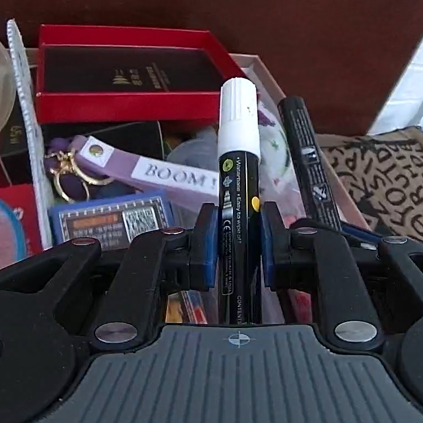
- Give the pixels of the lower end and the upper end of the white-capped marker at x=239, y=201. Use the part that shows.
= x=241, y=324 and x=237, y=78
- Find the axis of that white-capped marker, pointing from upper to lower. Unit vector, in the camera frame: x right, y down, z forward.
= [-0.03, 0.90, -0.44]
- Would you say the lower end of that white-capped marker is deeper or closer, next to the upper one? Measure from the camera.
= Closer.
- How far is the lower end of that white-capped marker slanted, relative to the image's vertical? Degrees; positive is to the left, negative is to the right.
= -1
